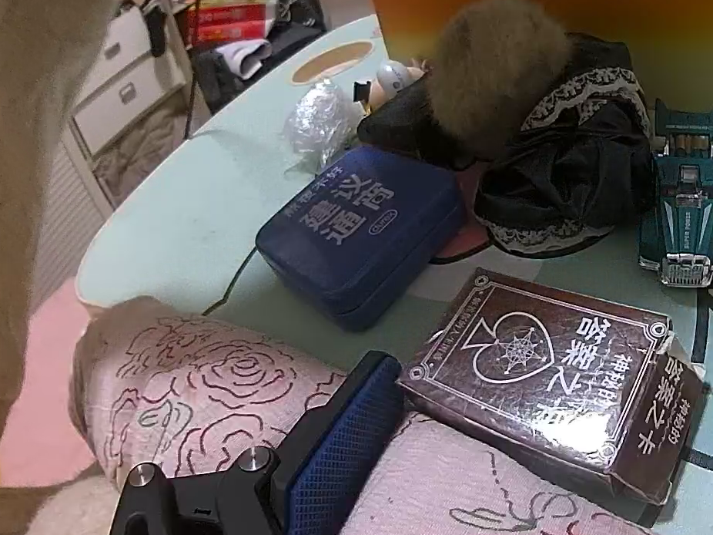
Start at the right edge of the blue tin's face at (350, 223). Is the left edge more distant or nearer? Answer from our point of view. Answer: More distant.
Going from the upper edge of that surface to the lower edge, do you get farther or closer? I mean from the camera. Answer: Closer.
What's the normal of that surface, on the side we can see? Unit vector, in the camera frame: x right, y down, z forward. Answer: (-0.41, -0.64, -0.65)
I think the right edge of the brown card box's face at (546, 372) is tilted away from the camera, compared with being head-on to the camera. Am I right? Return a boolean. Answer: False
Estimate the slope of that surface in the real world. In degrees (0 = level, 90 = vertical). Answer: 3 degrees.
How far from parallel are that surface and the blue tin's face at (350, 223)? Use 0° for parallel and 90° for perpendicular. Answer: 4 degrees.
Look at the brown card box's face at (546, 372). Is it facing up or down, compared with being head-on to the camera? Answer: Up.
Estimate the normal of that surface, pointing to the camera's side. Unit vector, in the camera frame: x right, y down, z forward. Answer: (-0.46, -0.65, -0.61)
